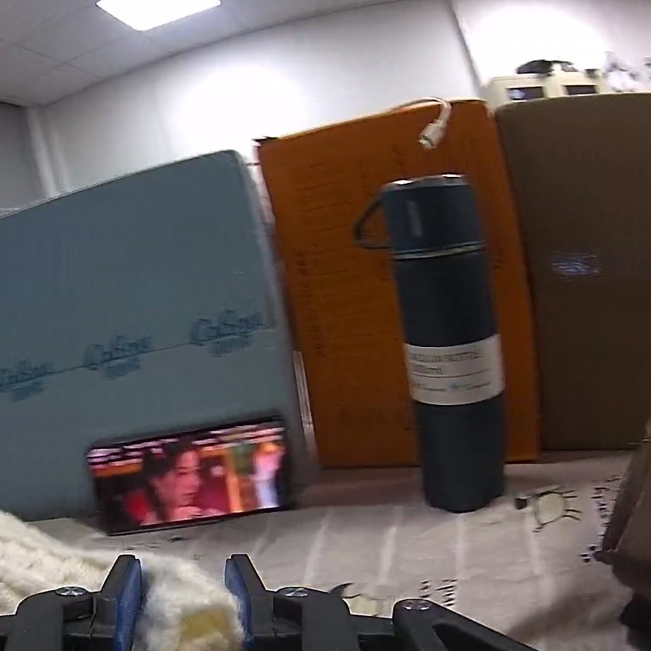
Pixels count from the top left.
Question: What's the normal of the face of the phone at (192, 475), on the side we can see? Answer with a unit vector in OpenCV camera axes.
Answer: [0.08, -0.16, -0.98]

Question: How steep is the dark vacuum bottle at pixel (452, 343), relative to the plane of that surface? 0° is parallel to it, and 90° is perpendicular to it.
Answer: 17 degrees

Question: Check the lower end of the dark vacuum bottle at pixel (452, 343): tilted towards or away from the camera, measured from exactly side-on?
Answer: away from the camera

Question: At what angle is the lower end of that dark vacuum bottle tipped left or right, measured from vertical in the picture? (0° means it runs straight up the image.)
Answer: 8 degrees right

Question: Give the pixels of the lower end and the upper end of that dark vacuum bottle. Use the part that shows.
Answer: (467, 511) and (420, 177)

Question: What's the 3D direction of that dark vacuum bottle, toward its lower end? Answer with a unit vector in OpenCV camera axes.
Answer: [0.20, 0.97, 0.15]

